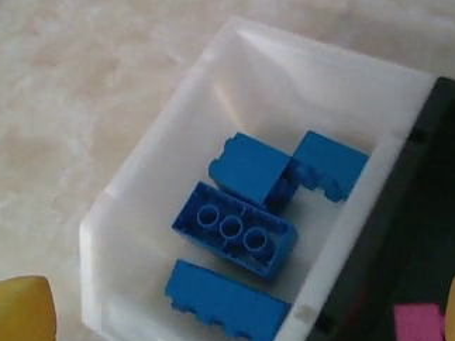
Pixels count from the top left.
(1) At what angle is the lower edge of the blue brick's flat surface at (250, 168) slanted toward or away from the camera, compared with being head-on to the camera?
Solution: toward by 26°
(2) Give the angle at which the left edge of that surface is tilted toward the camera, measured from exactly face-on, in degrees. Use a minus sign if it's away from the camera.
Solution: -19
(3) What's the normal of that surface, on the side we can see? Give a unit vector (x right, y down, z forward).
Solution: (-0.33, -0.42, -0.84)
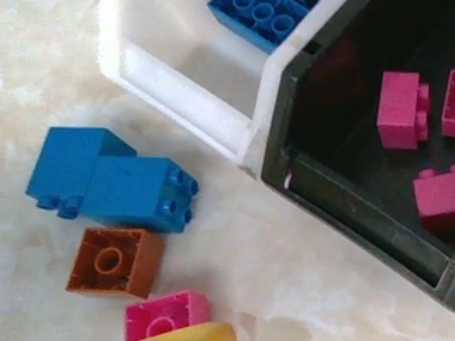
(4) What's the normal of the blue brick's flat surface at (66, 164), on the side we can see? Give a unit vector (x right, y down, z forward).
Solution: (-0.37, -0.37, -0.85)
